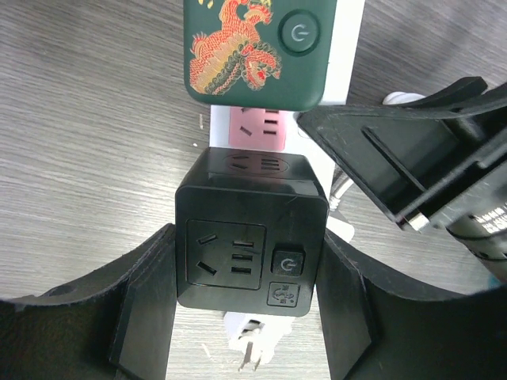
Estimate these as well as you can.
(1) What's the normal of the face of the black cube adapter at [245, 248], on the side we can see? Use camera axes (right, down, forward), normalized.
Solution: (-0.02, 0.32, -0.95)
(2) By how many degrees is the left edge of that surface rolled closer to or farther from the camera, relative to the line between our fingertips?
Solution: Farther from the camera by 2°.
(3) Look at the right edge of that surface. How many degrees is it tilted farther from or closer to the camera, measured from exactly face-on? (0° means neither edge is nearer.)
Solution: Closer to the camera by 3°.
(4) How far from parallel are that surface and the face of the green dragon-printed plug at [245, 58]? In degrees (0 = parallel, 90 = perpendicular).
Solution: 6°.
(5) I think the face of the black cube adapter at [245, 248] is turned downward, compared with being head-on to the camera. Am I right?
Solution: Yes.
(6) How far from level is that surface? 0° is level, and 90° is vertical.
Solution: 17°.
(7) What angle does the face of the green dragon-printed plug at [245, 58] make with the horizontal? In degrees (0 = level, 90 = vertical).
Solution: 12°.
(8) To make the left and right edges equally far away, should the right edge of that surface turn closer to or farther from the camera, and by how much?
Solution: Turn it closer to the camera by 1°.
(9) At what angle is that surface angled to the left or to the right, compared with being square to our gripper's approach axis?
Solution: To the right by 2°.
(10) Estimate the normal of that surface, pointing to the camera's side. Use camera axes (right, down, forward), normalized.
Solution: (0.04, 0.40, -0.92)
